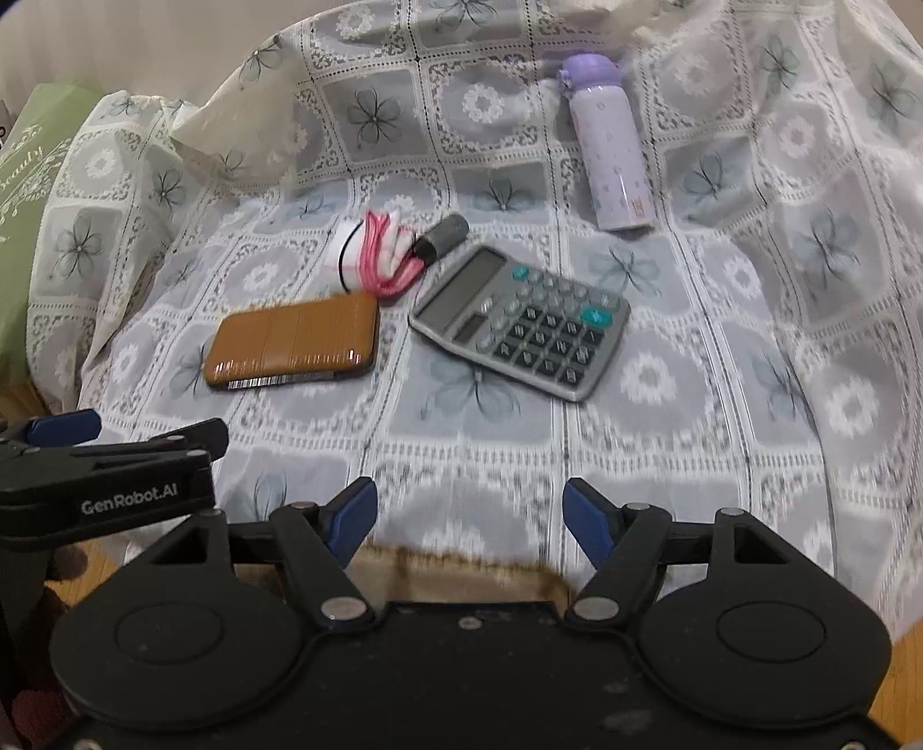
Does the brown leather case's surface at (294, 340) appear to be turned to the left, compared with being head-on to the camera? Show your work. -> Normal (right, down, forward): x=-0.08, y=-0.58, z=-0.81
Result: Yep.
